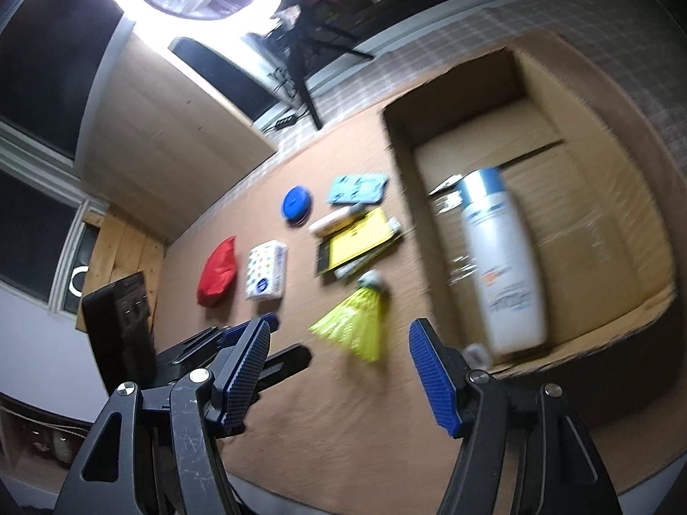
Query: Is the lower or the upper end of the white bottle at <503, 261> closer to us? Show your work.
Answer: Ends: upper <476, 170>; lower <518, 355>
Axis, lower to upper (right, down, forward): (0.00, -0.91, 0.42)
Result: The lower end
